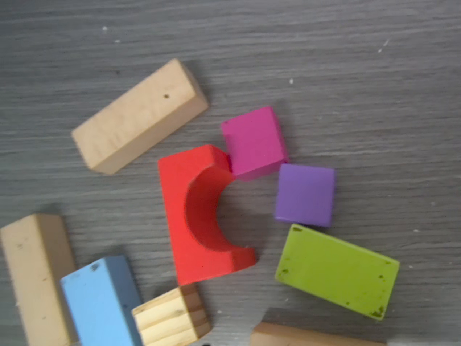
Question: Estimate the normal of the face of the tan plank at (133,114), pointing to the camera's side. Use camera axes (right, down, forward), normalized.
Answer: (-0.45, -0.19, -0.87)

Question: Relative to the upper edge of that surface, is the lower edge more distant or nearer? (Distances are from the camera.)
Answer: nearer

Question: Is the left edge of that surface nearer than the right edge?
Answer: nope

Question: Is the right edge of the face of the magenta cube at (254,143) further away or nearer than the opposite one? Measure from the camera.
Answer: nearer

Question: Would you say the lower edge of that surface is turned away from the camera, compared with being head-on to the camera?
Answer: nope

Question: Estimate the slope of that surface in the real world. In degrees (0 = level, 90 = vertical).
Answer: 1°

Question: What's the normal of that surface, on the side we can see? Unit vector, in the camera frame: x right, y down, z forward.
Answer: (-0.46, -0.21, -0.86)

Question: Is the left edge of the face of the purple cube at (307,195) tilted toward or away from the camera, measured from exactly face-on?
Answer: away from the camera

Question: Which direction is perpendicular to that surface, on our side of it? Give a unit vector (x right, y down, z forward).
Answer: (-0.46, -0.20, -0.87)

